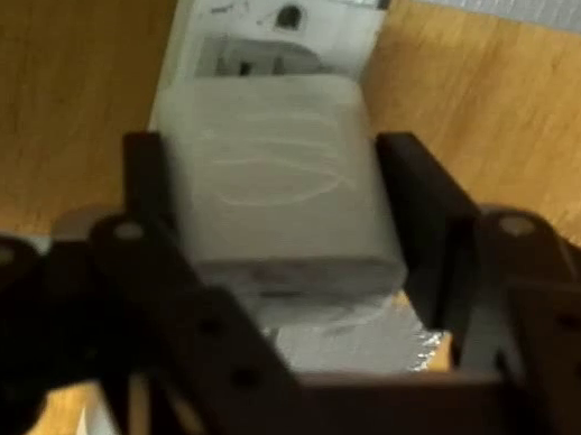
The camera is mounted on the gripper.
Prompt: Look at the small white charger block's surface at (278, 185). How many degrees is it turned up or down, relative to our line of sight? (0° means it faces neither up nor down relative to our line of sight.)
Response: Up by 37°

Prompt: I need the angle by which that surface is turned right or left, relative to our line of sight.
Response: Right by 7°

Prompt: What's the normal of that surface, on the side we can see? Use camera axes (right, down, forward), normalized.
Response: [0.11, -0.56, -0.82]

